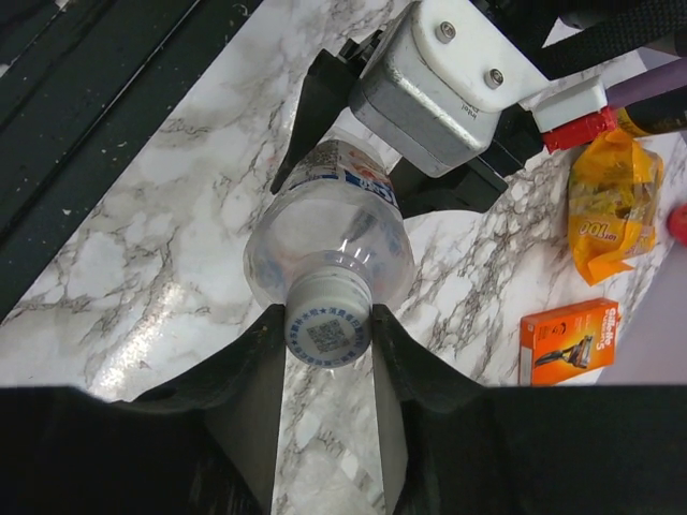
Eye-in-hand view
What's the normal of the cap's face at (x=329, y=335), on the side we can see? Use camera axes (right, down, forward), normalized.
[0.03, 0.51, -0.86]
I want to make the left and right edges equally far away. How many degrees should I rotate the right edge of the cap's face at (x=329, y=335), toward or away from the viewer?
0°
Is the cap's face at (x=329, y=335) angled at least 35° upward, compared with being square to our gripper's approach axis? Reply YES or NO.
NO
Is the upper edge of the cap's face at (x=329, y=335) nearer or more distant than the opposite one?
nearer
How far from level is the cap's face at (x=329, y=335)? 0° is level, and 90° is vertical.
32°
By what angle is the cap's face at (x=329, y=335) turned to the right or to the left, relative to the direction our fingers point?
right by 2°
